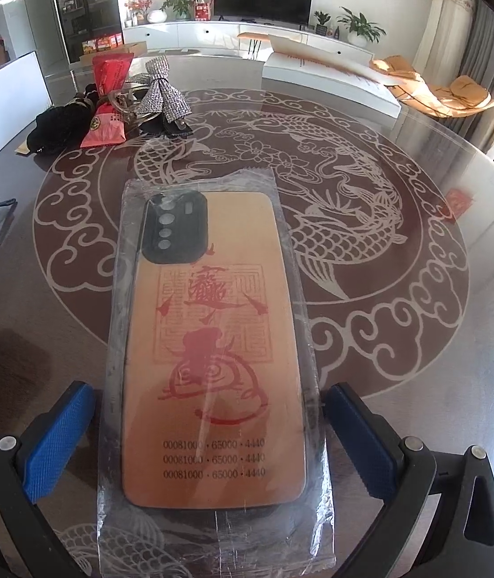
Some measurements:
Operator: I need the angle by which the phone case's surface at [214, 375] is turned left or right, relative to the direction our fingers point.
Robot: 2 degrees left
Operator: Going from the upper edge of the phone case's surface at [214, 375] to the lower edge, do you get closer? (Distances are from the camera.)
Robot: yes
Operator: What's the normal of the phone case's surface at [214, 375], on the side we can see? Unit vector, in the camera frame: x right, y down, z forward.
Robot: x=0.10, y=-0.48, z=-0.87
